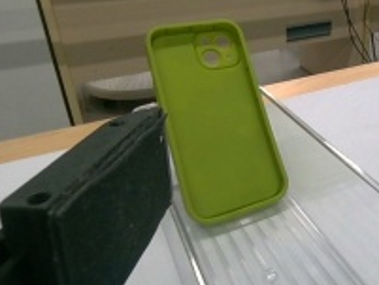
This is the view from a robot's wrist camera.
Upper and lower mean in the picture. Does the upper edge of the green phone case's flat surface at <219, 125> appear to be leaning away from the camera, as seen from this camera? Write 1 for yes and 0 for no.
1
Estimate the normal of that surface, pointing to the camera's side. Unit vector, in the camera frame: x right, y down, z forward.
[0.04, -0.22, -0.97]
